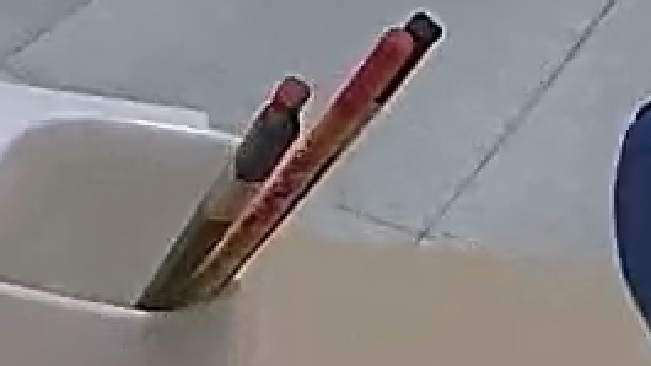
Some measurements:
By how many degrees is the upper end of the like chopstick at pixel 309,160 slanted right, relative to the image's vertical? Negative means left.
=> 40
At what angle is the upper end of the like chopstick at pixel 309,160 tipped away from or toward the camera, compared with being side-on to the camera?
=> toward by 47°
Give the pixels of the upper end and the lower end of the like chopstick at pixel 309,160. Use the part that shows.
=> 427,15 and 187,302
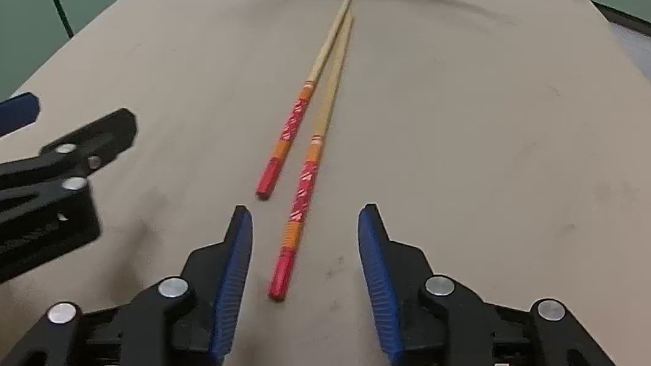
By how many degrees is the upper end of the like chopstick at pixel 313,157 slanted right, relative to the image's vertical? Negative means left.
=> 15
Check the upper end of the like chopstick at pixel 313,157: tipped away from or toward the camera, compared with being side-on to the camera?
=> away
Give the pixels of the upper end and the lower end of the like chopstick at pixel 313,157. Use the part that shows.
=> 350,13 and 274,300
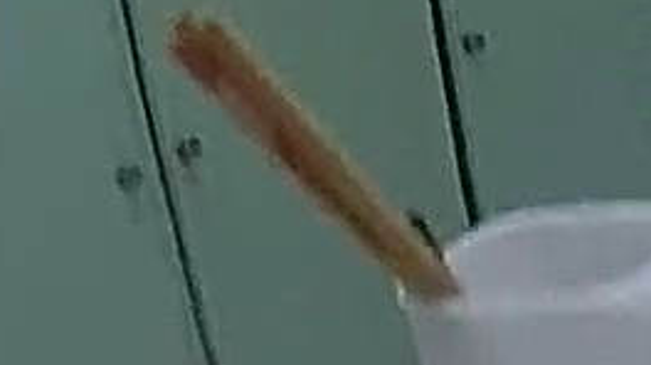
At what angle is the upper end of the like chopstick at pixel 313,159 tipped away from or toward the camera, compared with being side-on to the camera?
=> toward by 18°
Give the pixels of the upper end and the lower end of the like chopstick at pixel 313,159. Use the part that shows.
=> 179,19 and 449,299
